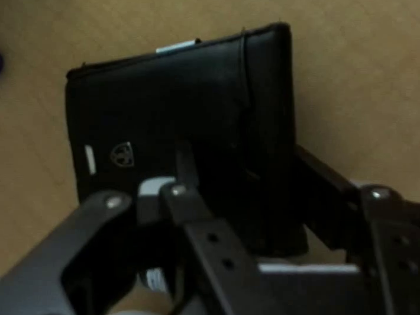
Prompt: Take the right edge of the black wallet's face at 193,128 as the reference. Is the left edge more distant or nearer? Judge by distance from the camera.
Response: More distant

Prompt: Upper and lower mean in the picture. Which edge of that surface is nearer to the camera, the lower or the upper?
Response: Upper

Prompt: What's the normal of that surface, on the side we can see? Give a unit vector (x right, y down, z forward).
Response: x=-0.37, y=0.23, z=-0.90

